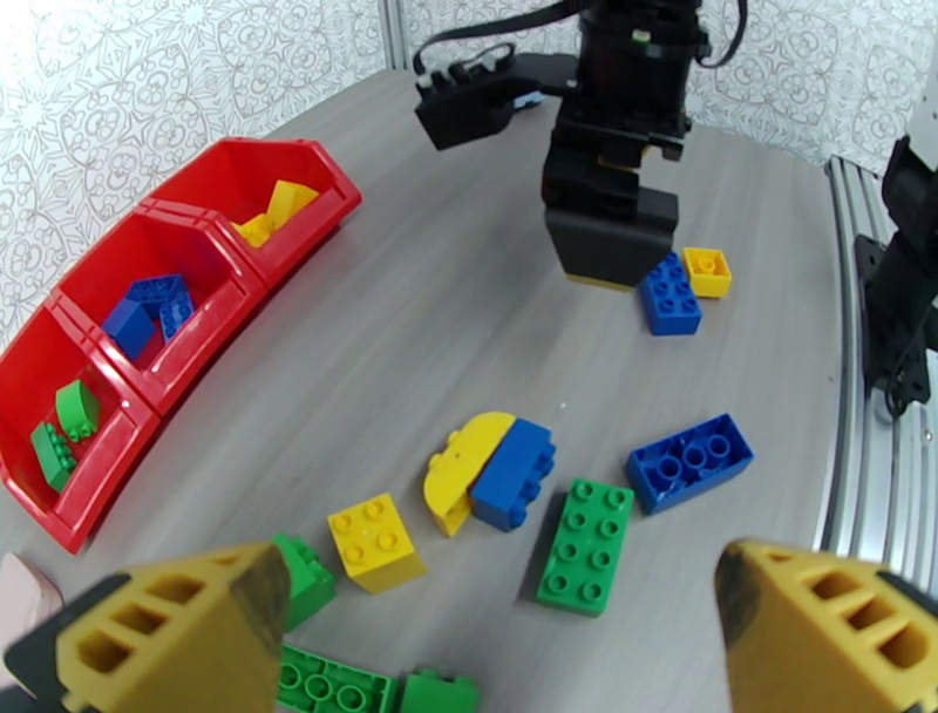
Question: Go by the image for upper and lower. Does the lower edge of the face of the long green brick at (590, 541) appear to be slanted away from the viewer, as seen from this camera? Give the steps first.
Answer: Normal (right, down, forward): [-0.11, -0.63, -0.77]
Result: No

